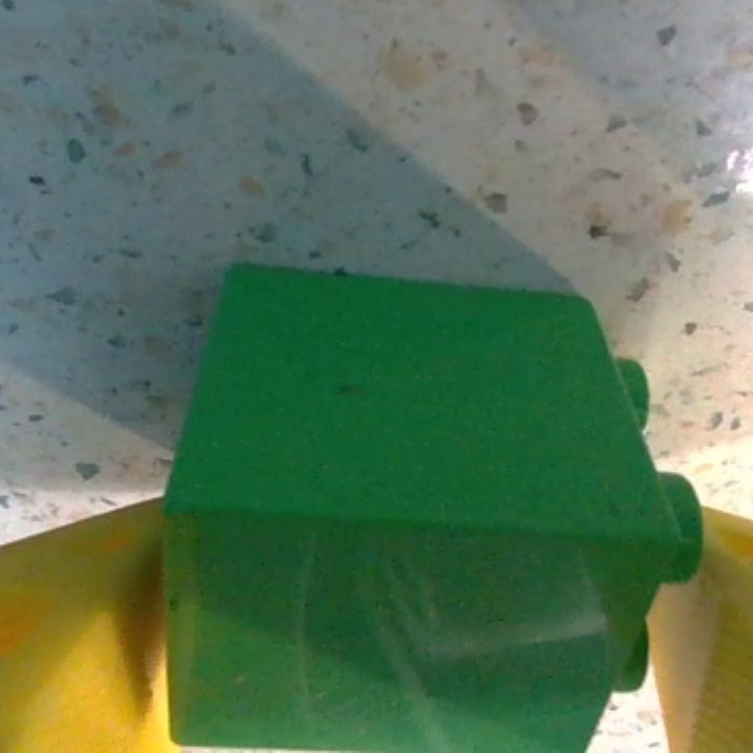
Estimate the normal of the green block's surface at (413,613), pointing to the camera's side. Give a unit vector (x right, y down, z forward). (-0.01, 0.63, -0.78)
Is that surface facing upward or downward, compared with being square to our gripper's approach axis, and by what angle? Downward by 3 deg.
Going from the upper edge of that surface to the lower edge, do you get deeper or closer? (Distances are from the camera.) Deeper.
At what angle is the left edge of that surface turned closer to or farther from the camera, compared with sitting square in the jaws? Closer to the camera by 2 deg.
